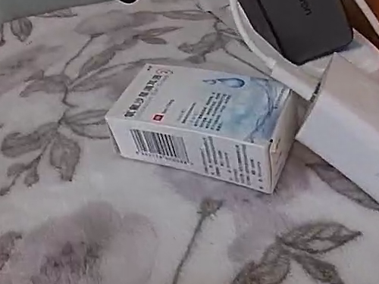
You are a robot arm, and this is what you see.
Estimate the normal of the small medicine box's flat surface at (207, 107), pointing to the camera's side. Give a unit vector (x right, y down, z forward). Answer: [-0.17, -0.75, -0.65]
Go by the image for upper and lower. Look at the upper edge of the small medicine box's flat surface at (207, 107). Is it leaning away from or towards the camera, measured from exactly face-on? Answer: Away from the camera
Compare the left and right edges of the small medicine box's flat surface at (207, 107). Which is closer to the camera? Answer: The right edge
